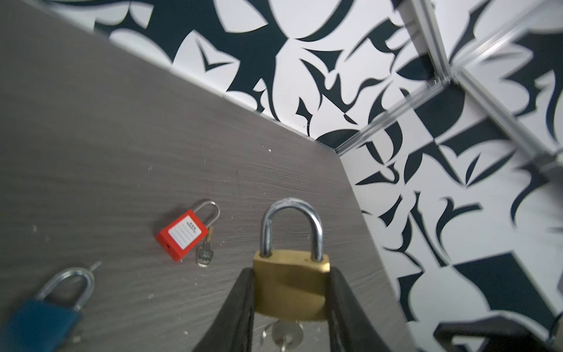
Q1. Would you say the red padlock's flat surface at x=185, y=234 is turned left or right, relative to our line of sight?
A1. Right.

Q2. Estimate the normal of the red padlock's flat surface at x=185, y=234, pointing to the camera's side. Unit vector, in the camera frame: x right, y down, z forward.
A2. x=0.65, y=-0.47, z=-0.60

